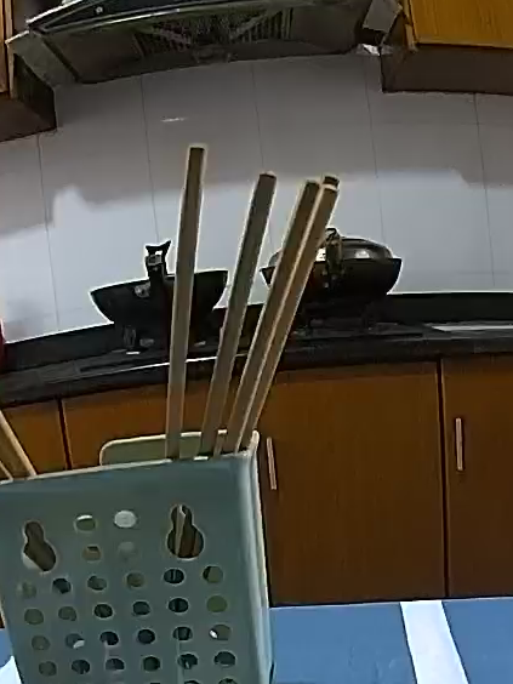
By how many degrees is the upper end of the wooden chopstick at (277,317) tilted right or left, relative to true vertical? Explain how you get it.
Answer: Ends: upper (323,183); lower (234,453)
Axis, lower to upper (right, down, forward): (0.28, -0.92, -0.28)
Up: (-0.09, -1.00, -0.03)
Result: right by 22 degrees
